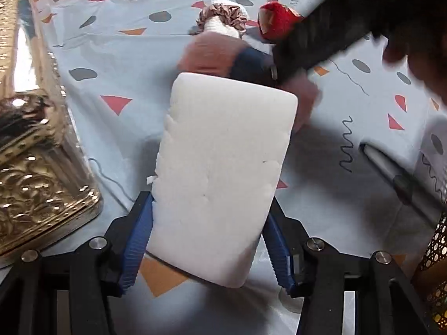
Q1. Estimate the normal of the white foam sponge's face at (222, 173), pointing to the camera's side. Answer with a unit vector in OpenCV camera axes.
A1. x=-0.20, y=0.09, z=-0.98

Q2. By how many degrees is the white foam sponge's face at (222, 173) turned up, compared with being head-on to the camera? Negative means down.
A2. -7

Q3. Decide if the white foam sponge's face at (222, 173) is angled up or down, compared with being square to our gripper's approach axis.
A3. Up.

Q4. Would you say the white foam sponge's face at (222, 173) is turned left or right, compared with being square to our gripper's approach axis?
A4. Left.

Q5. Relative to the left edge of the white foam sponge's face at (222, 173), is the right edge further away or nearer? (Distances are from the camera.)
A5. Nearer.

